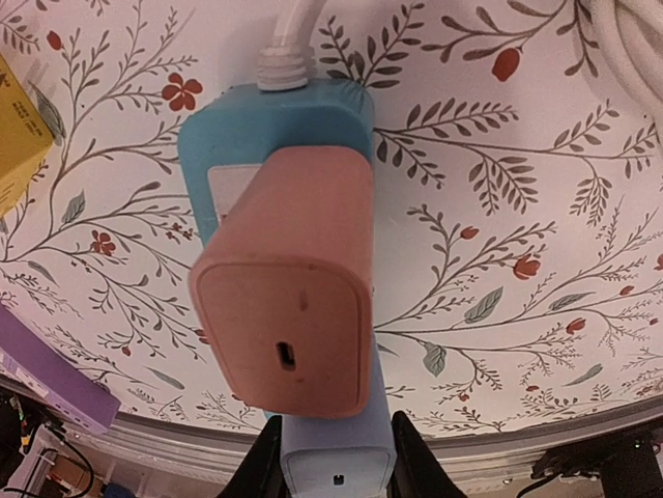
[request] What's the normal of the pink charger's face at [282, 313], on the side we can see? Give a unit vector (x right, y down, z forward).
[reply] x=-0.11, y=0.56, z=-0.82
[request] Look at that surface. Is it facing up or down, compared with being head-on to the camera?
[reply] Down.
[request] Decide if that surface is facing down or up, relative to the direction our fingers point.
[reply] Down.
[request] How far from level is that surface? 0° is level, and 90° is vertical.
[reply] 2 deg.
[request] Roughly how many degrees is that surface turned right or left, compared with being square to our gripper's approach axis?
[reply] Left by 7 deg.
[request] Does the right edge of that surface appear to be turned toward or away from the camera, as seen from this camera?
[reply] Toward the camera.
